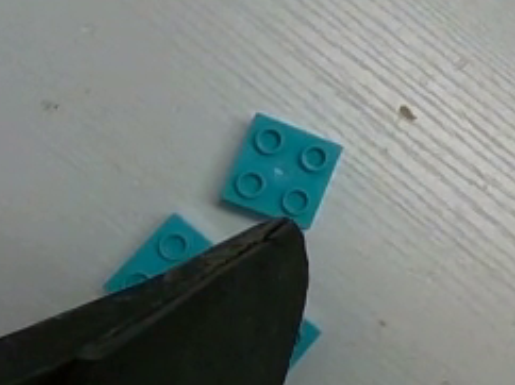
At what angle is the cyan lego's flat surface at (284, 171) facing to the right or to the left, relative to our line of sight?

to the left by 1°

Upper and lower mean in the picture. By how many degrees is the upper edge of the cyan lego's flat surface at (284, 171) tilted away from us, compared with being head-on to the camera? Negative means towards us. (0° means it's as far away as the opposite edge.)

3

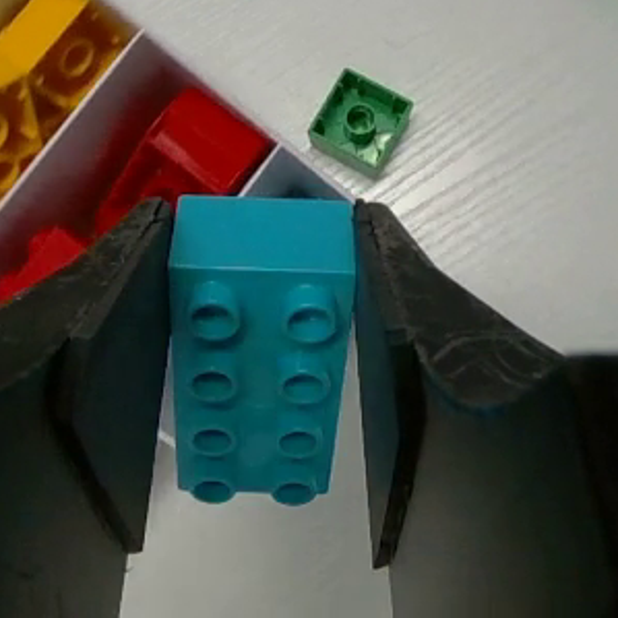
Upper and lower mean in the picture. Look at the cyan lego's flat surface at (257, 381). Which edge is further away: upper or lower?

the lower edge

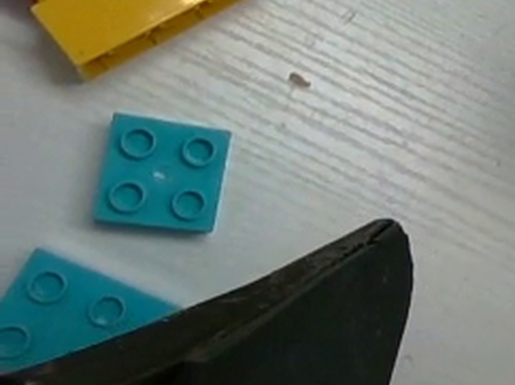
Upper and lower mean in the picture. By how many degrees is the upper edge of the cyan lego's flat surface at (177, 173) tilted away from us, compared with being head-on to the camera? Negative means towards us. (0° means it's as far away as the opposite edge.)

2

